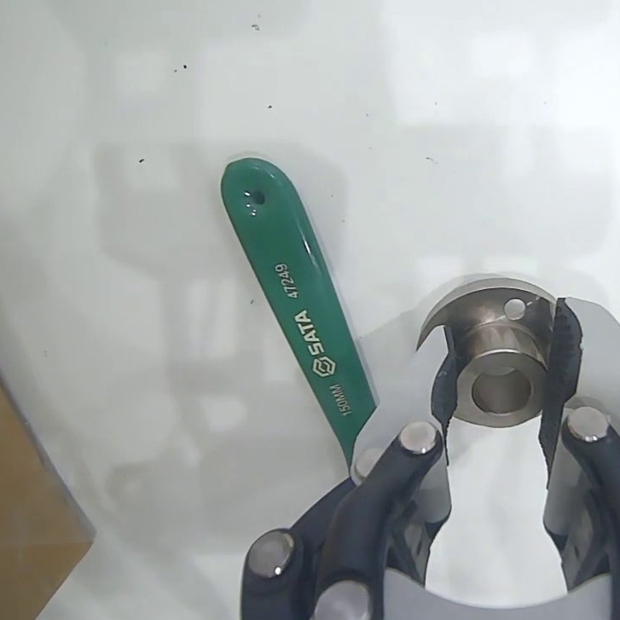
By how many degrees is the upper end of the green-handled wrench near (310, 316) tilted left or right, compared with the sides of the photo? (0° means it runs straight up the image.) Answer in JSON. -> {"direction": "left", "degrees": 24}
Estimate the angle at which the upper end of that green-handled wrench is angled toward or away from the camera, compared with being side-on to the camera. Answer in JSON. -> {"direction": "toward", "degrees": 14}
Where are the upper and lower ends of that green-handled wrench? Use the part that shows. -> (241, 159) and (372, 453)
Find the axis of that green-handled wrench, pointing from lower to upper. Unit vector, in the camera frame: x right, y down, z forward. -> x=-0.36, y=-0.91, z=-0.20
